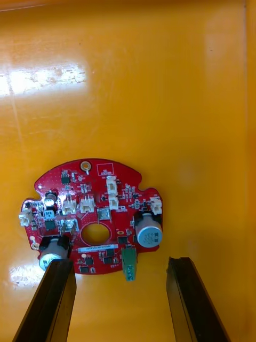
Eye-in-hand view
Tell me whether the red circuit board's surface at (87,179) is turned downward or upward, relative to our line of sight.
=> Down
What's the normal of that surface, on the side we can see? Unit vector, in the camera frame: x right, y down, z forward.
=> x=0.09, y=0.38, z=-0.92
